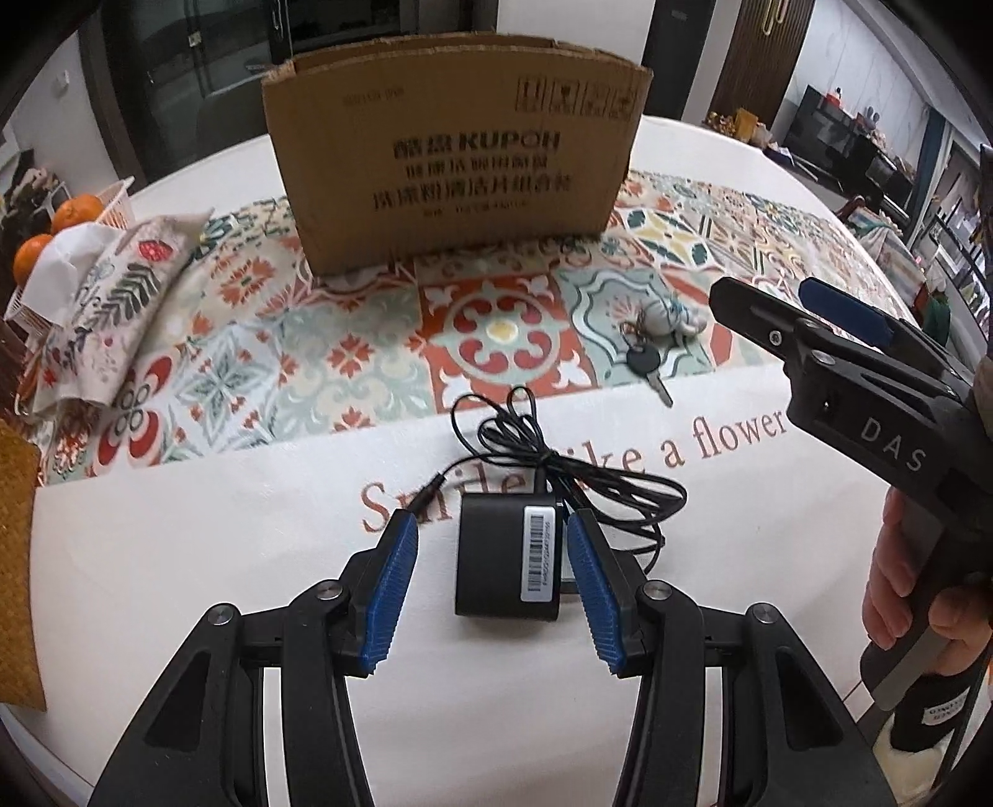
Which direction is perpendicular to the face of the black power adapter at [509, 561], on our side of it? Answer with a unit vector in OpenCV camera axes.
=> (-0.10, -0.30, -0.95)
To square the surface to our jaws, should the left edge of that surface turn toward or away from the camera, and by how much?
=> turn it toward the camera by 7 deg
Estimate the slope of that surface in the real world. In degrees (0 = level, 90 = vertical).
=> 15 deg
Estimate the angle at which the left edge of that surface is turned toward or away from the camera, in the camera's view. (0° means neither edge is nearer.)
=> away by 4 deg
